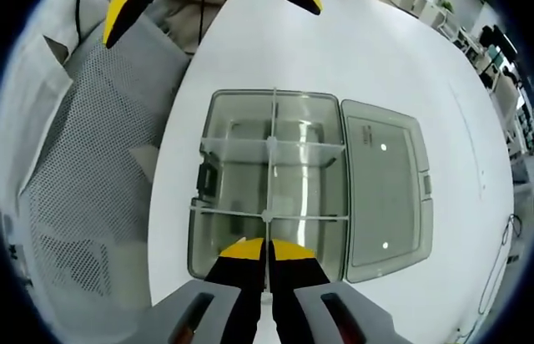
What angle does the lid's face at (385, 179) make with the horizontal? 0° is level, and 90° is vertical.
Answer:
4°
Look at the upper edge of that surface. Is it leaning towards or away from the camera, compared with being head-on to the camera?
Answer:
away from the camera
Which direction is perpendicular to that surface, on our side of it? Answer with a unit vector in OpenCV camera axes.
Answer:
[0.02, -0.21, -0.98]
